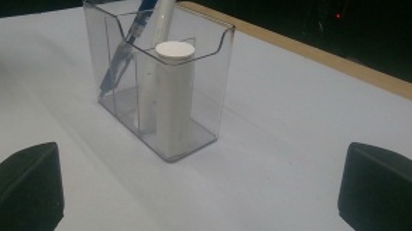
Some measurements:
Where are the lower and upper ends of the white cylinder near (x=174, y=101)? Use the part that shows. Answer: (x=172, y=158) and (x=176, y=41)
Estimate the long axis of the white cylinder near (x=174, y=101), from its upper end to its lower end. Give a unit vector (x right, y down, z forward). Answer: x=-0.09, y=0.82, z=0.56
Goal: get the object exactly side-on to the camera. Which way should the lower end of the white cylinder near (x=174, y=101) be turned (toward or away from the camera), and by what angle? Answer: turn it 33° toward the camera
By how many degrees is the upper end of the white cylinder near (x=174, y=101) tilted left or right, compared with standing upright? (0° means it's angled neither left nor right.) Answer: 0°
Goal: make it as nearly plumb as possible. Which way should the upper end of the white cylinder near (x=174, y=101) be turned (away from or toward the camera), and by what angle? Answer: turn it 1° away from the camera
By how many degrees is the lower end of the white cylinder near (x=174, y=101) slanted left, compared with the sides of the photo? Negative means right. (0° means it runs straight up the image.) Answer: 2
